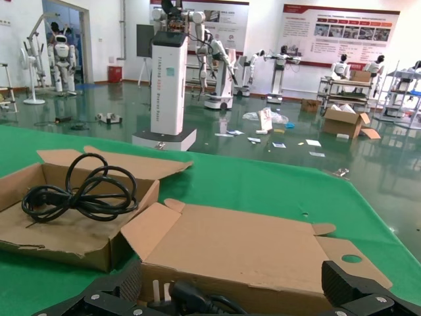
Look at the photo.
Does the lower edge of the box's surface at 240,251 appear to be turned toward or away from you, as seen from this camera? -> toward
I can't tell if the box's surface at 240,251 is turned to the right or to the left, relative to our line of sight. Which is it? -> right
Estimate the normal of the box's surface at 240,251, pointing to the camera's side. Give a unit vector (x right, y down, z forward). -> x=0.11, y=-0.98, z=-0.14
